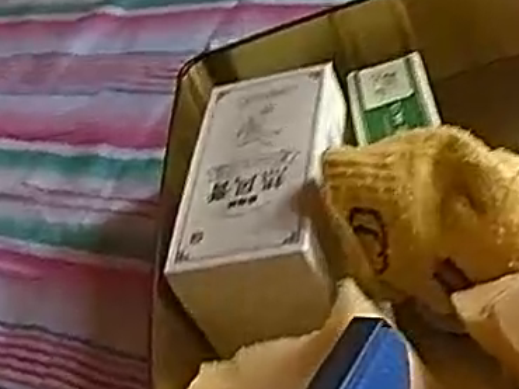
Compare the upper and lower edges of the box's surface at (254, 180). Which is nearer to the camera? The lower edge.
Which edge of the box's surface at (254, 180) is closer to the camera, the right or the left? The right edge.
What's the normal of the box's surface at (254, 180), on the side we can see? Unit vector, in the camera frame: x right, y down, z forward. (-0.39, -0.68, -0.62)
